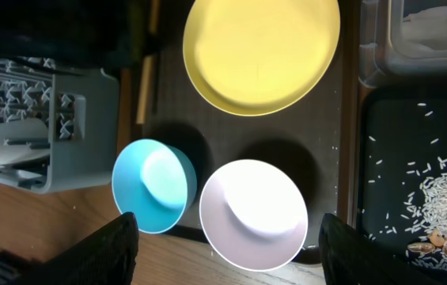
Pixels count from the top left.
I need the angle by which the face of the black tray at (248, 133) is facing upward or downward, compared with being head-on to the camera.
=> 0°
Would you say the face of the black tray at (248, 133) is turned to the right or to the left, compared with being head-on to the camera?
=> left
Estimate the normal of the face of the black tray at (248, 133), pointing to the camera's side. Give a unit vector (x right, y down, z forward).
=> x=-0.40, y=0.03, z=-0.92
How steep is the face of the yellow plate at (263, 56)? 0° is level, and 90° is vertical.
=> 1°
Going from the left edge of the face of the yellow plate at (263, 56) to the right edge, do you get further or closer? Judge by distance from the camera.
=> closer
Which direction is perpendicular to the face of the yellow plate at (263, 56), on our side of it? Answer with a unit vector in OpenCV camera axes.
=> x=-0.40, y=0.02, z=-0.92
